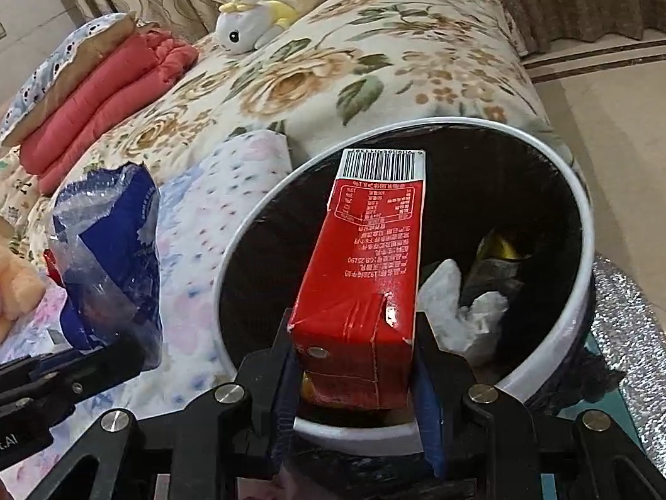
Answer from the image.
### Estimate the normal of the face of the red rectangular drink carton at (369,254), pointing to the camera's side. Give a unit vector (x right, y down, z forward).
(-0.10, -0.70, -0.71)

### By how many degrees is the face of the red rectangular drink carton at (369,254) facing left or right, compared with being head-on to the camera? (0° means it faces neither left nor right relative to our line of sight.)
3 degrees left

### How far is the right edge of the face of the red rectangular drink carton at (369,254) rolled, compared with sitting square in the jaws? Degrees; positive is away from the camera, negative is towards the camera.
-4

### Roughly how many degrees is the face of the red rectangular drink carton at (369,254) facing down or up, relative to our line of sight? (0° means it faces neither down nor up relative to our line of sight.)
44 degrees up

